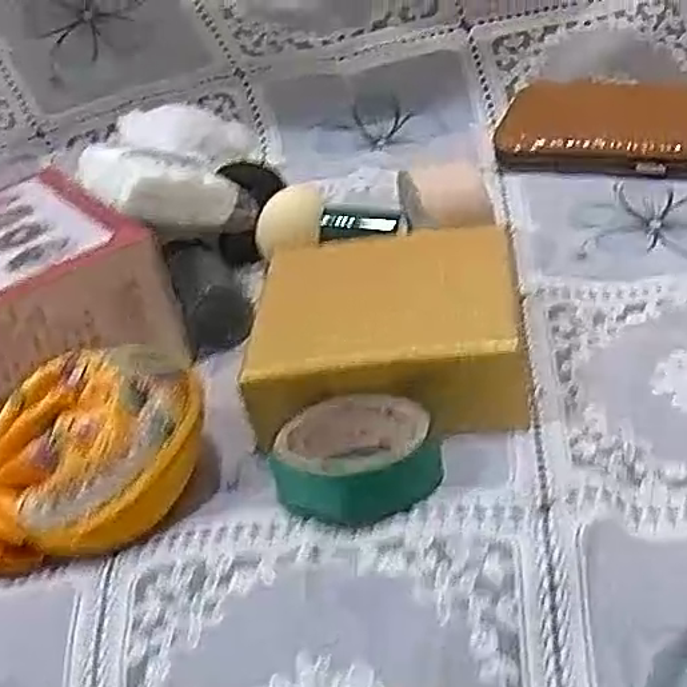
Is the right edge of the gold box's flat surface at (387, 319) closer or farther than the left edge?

Closer

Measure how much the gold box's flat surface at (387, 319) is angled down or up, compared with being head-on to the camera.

57 degrees up

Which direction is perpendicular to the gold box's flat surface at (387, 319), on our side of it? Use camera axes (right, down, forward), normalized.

[-0.20, -0.81, -0.55]

